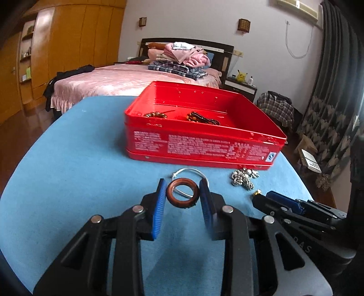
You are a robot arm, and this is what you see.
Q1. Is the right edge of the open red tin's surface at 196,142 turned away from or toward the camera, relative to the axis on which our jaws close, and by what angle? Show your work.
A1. Normal (right, down, forward): [0.01, 0.60, -0.80]
Line between the fingertips: [1.00, 0.01, 0.01]
Result: 1 degree away from the camera

